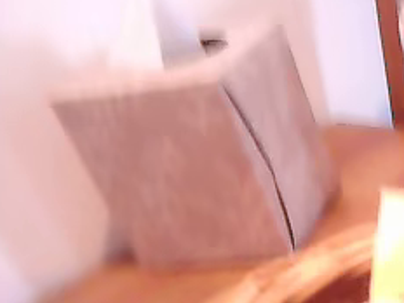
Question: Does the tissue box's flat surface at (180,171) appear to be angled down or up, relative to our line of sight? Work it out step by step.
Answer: Normal (right, down, forward): [-0.41, 0.47, -0.79]
Result: down

